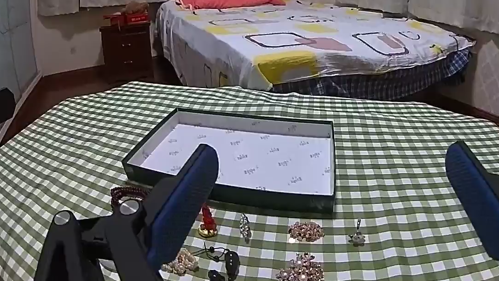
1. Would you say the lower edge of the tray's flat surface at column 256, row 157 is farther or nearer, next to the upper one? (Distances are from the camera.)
nearer
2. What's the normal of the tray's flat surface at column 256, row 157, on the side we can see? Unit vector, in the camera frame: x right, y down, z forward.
(-0.06, -0.84, -0.54)
